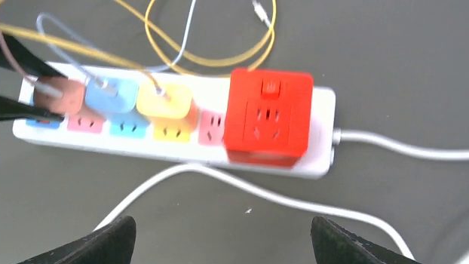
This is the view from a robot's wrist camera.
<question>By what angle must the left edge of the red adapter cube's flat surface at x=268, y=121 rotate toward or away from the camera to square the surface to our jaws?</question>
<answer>turn it 5° toward the camera</answer>
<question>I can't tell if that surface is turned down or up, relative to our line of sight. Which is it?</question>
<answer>up</answer>
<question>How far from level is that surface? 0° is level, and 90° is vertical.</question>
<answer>3°</answer>
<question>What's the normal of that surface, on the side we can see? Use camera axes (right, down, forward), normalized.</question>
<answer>(-0.06, -0.24, -0.97)</answer>
